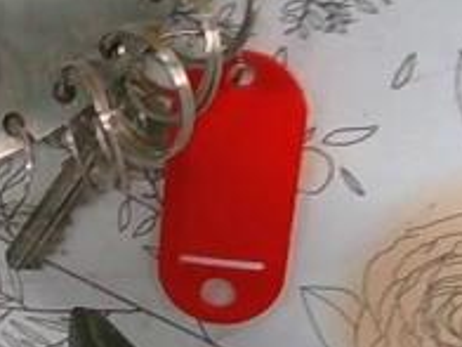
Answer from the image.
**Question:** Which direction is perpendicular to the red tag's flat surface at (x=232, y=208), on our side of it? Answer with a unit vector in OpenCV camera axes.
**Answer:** (-0.10, 0.30, -0.95)

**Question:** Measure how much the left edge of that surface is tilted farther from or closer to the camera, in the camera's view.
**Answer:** Farther by 6 deg.

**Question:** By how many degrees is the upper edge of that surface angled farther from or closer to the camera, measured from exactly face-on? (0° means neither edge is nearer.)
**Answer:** Closer by 20 deg.

